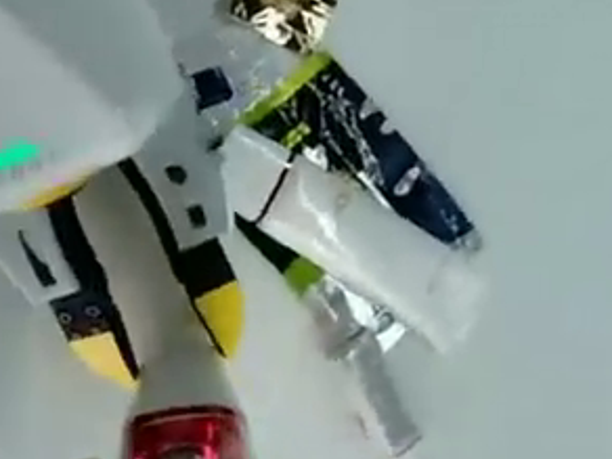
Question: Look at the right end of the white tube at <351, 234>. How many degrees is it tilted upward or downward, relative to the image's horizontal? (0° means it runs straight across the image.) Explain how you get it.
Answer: Ends: right <475, 324>; left <219, 152>
Result: Downward by 34°

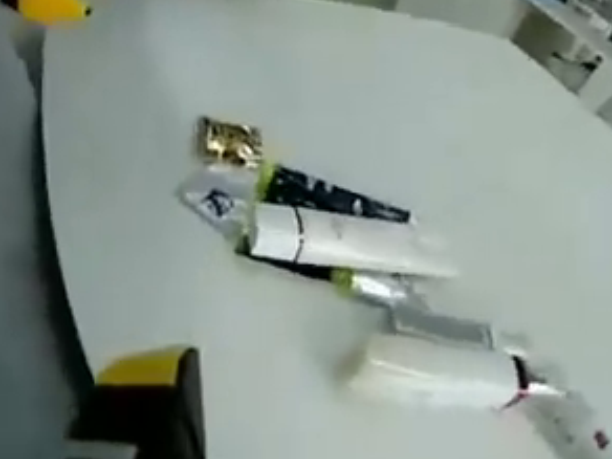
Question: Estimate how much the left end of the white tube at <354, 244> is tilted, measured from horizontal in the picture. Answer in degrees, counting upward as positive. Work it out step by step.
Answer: Ends: left <252, 227>; right <457, 258>
Result: 8

